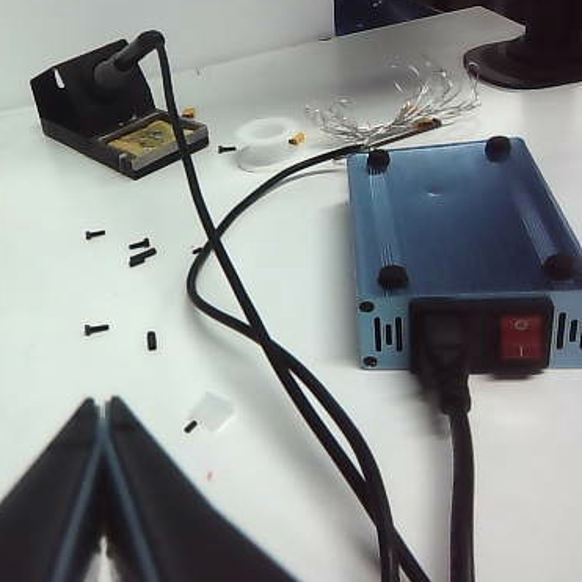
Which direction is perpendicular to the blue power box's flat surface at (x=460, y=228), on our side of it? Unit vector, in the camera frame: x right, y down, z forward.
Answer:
[-0.06, -0.81, -0.59]
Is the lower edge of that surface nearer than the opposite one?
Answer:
Yep
